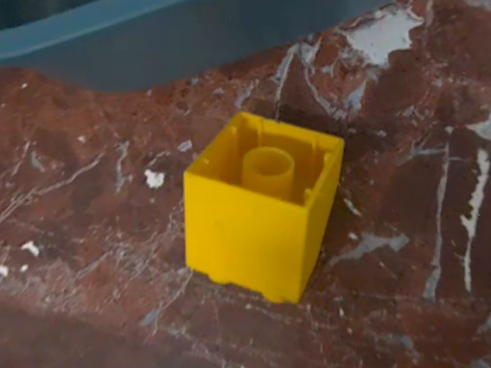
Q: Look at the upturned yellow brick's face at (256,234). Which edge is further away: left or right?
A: the left edge
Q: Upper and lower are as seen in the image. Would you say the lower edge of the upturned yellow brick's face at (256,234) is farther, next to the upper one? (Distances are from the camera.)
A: yep
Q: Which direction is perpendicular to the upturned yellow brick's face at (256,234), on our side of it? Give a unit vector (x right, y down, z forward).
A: (-0.40, 0.52, -0.76)
